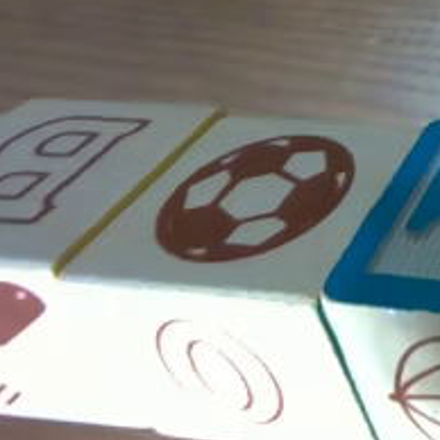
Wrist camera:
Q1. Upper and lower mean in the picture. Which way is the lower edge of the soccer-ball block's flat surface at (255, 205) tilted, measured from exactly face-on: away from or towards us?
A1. towards us

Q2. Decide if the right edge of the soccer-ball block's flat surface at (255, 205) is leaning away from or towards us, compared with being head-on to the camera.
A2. towards us

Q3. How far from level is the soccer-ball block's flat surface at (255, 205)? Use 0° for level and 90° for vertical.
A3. 75°

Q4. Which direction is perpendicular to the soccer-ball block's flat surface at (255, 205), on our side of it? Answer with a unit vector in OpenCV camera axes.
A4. [-0.37, -0.72, -0.59]

